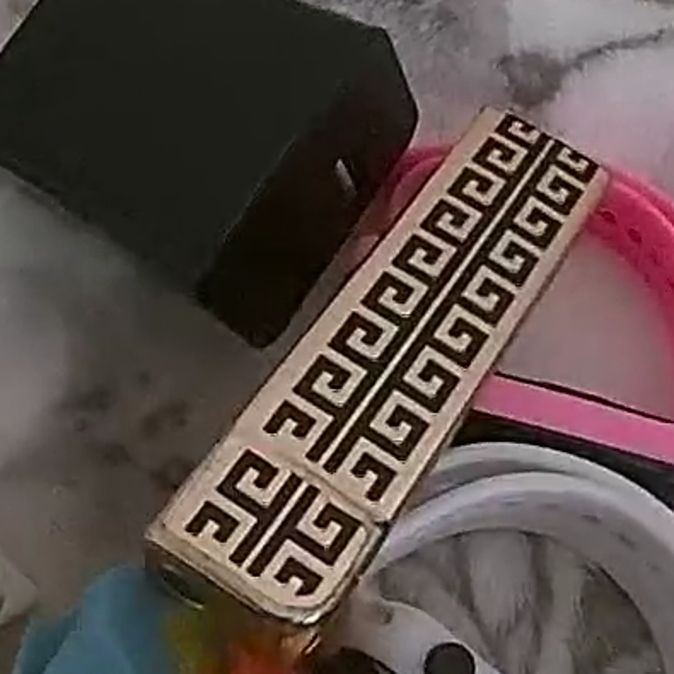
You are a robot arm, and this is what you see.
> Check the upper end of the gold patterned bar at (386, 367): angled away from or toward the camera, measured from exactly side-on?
away
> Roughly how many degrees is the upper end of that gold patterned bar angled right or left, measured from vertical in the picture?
right by 34°
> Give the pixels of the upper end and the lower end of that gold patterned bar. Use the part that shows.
(548, 126) and (220, 608)
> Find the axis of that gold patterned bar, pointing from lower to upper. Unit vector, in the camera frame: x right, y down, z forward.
[0.51, -0.71, 0.49]
